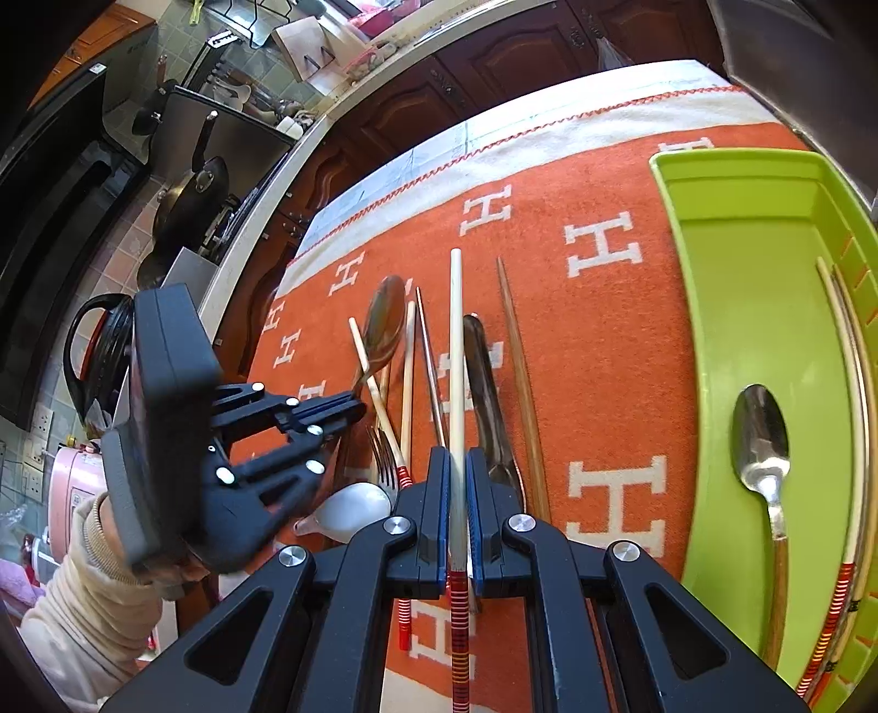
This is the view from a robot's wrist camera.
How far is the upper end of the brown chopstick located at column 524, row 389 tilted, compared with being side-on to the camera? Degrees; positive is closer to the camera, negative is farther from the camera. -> -28
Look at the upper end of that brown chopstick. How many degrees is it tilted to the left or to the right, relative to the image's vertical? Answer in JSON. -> {"direction": "left", "degrees": 9}
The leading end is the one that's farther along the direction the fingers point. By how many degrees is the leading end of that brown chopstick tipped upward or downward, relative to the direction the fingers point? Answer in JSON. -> {"direction": "up", "degrees": 47}
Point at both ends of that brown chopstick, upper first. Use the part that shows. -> column 498, row 256 and column 541, row 523
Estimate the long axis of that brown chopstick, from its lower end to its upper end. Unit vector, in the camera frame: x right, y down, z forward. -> [-0.04, -0.86, 0.51]
